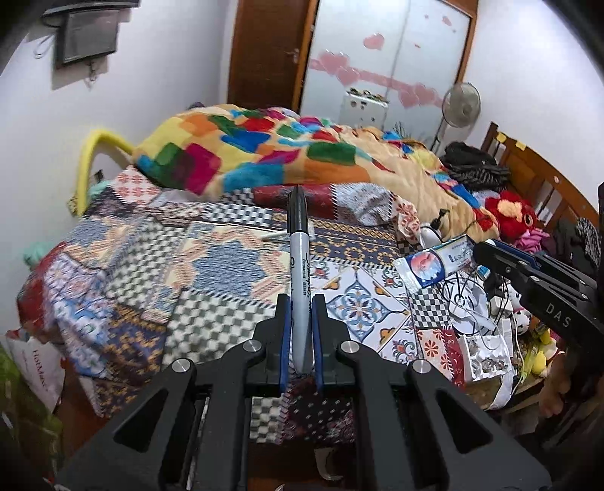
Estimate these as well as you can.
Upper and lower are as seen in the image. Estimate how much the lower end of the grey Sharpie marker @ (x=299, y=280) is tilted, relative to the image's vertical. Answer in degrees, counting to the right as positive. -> 2
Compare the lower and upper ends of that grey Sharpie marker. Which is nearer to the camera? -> Lower
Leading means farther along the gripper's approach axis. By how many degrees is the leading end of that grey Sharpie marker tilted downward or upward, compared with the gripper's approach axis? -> Up by 41°
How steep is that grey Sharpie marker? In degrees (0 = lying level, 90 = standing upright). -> 11°
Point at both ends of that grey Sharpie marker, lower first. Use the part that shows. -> (x=302, y=374) and (x=297, y=186)
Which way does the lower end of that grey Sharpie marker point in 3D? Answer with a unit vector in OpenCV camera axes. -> x=0.03, y=0.84, z=-0.55
